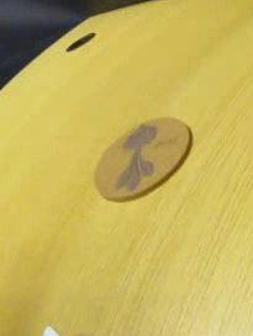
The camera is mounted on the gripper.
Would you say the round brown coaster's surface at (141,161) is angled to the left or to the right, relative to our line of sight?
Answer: to the left
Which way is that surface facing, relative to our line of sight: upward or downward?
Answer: upward
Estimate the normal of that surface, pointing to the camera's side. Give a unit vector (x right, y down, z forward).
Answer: x=-0.52, y=-0.62, z=-0.58
